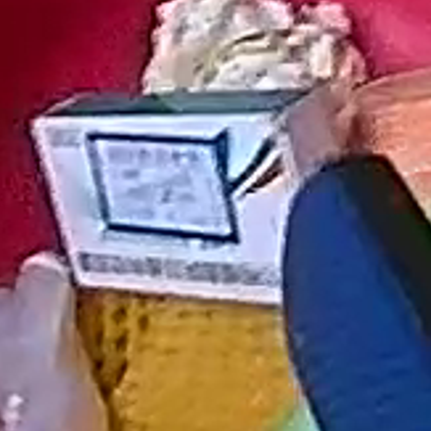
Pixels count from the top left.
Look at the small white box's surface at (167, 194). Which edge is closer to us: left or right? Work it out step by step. Normal (right, down, forward): x=-0.67, y=0.33, z=-0.67
Result: Right.
